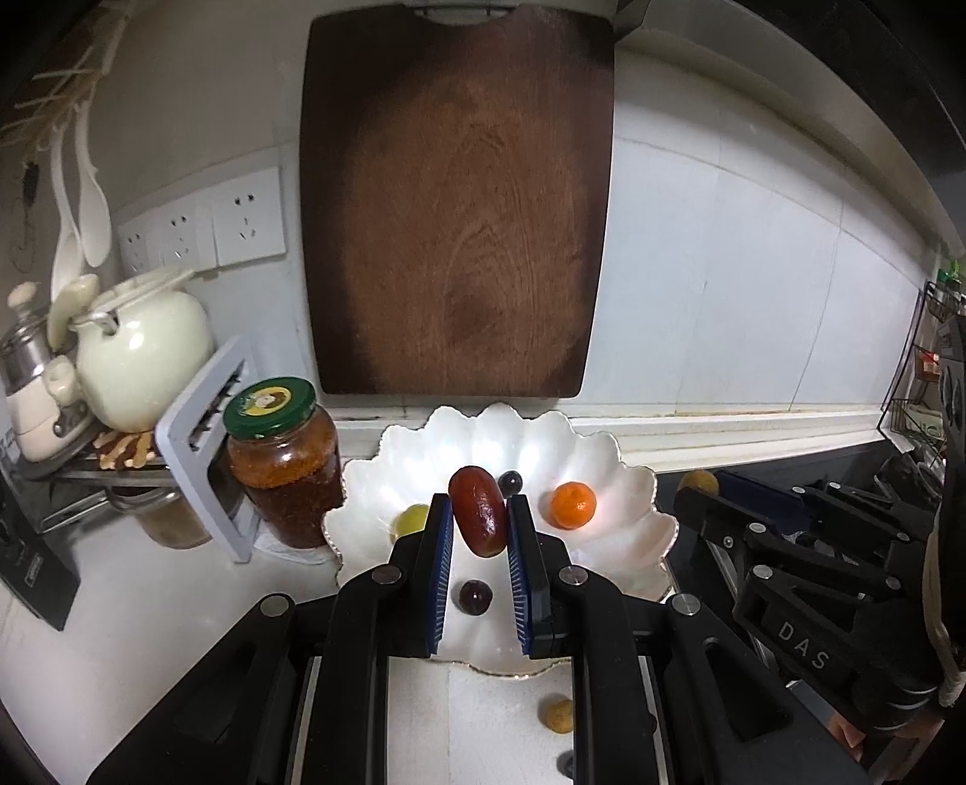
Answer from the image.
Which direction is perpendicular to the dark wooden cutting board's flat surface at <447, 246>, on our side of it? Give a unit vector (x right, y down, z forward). [0.04, 0.50, -0.87]
